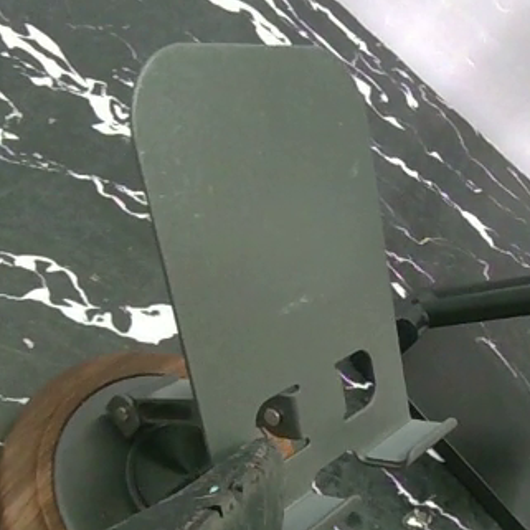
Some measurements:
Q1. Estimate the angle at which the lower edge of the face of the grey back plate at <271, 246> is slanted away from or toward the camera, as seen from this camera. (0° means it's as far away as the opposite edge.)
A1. Toward by 3 deg

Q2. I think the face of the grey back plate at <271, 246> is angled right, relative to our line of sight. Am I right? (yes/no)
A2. Yes

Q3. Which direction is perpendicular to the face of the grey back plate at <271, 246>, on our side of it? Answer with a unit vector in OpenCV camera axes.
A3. x=0.71, y=-0.02, z=-0.71

